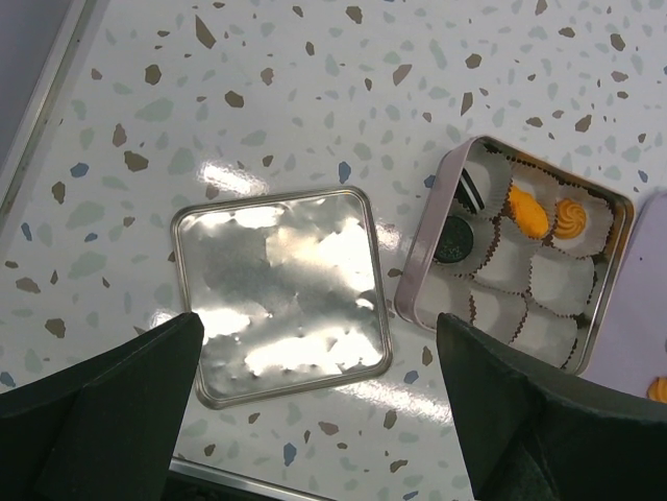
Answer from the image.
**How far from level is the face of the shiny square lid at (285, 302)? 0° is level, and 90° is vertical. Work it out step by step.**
Normal (right, down, forward): [0.13, -0.02, -0.99]
Up: [0.14, -0.03, -0.99]
Result: 0 degrees.

